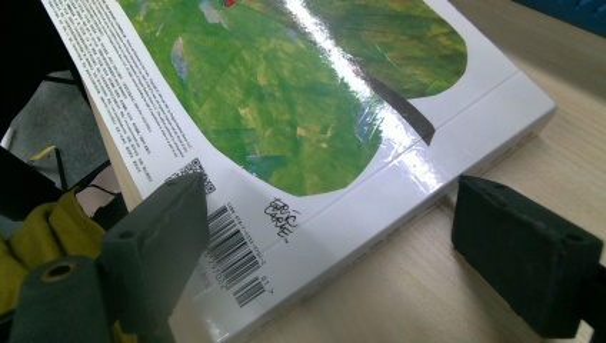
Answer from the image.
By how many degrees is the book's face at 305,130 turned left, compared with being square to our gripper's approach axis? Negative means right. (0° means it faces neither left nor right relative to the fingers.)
12
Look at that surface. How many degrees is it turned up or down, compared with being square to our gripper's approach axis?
36° up
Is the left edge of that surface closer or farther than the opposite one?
farther
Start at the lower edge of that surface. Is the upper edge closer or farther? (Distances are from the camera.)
farther
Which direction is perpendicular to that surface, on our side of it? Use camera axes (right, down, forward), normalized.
x=-0.16, y=-0.33, z=-0.93
